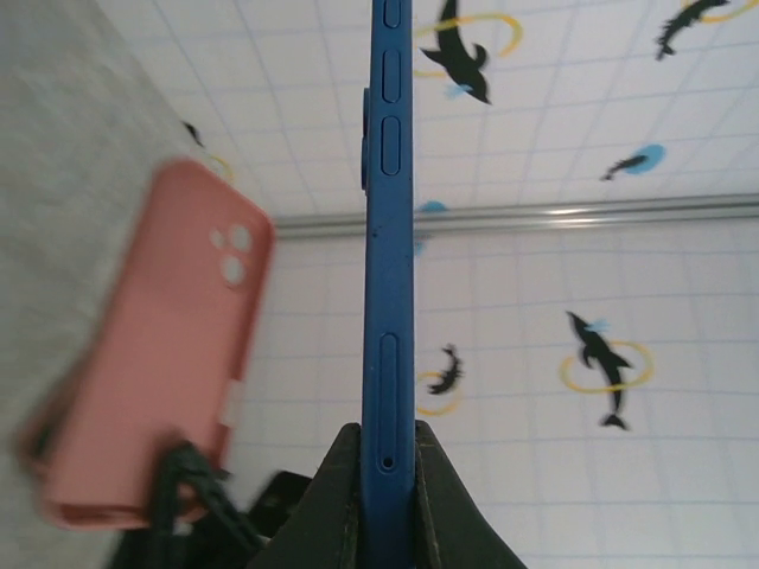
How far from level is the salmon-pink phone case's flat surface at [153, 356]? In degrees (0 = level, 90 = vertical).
24°
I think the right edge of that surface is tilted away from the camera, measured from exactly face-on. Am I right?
yes
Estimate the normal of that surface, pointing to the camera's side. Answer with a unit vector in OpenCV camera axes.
(0.86, 0.01, -0.50)
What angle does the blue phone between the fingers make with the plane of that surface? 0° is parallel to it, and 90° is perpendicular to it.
7°
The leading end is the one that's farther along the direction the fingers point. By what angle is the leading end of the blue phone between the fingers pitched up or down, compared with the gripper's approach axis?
up by 48°
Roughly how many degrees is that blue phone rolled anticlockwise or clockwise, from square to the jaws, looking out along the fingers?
clockwise by 1°
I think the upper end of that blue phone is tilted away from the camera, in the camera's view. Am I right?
yes
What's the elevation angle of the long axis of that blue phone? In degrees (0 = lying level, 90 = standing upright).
1°
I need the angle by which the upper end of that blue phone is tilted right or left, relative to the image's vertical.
0°
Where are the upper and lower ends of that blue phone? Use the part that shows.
[390, 0] and [387, 568]
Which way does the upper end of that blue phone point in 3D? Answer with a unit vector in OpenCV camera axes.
(0.01, -0.97, 0.25)
